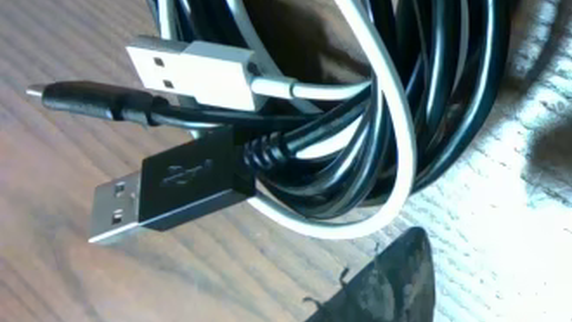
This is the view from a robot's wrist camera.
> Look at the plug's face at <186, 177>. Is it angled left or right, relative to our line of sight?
Left.
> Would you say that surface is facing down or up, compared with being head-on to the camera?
Up.
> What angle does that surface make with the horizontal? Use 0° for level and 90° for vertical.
43 degrees.
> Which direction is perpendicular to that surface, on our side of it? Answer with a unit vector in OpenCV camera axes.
[-0.52, -0.32, -0.79]
